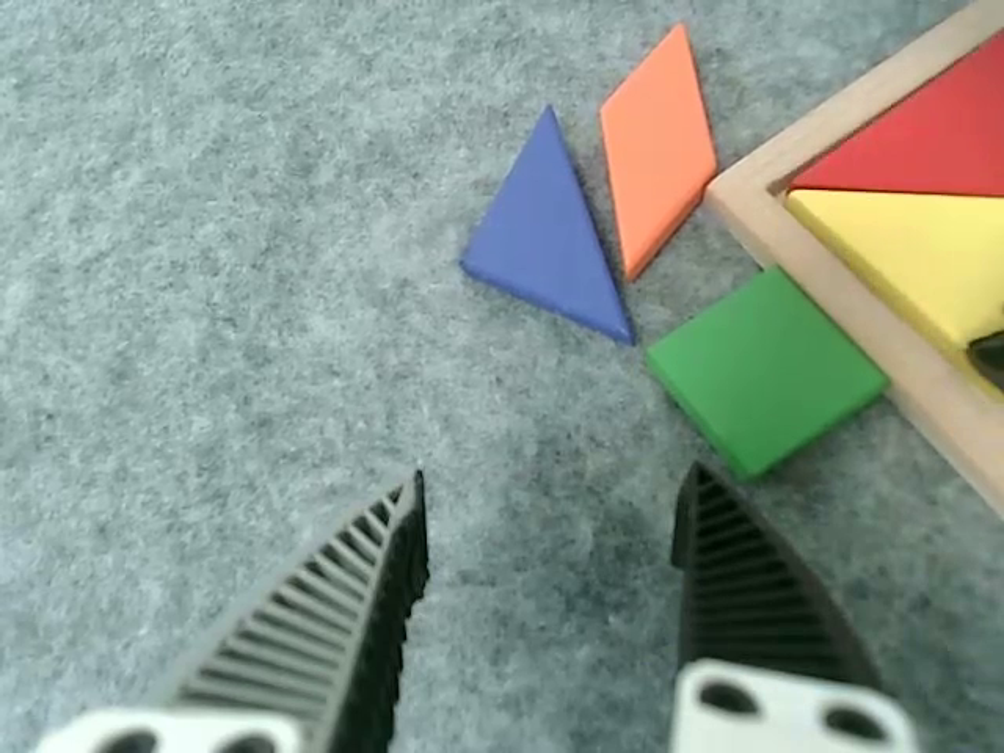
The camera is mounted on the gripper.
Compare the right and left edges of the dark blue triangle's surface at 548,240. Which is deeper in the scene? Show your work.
Normal (right, down, forward): (-0.24, -0.30, -0.92)
Result: Left.

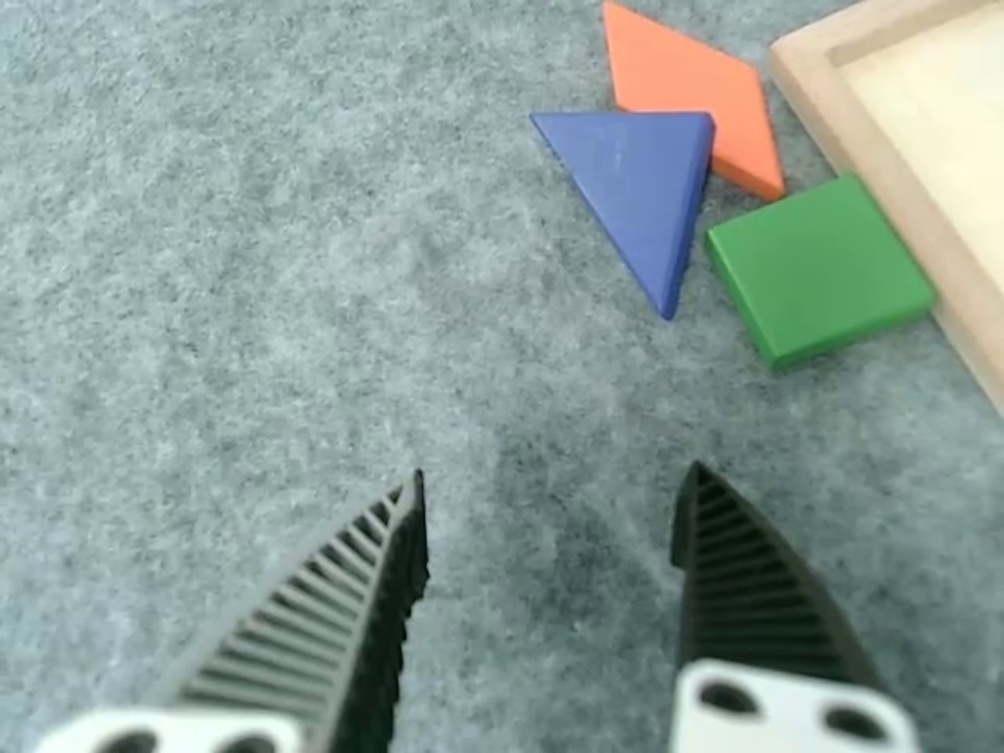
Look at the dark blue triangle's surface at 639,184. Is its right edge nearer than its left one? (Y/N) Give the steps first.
Normal (right, down, forward): (-0.36, -0.19, -0.91)
Result: Y

